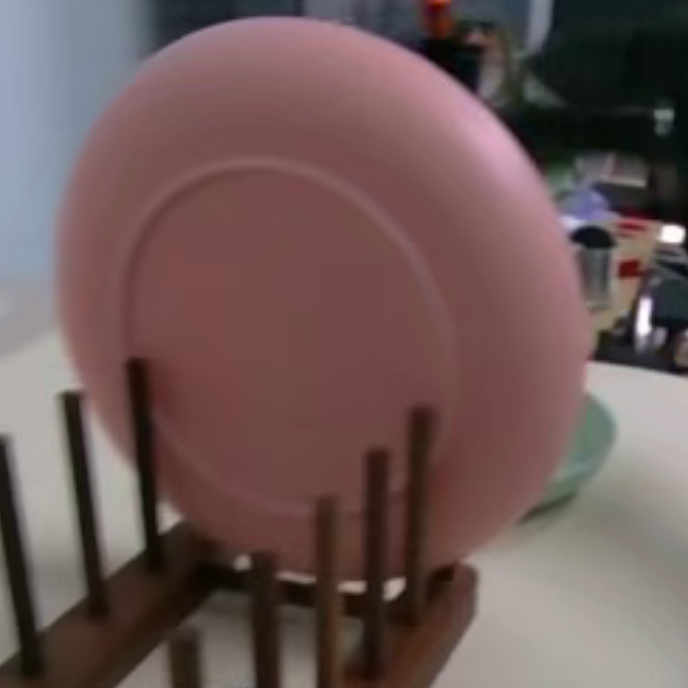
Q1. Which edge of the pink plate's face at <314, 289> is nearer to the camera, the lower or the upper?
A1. the upper edge

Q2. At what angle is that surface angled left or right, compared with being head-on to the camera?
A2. 22° left

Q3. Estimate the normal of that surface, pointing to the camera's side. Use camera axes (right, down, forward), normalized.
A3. [-0.35, 0.24, -0.90]

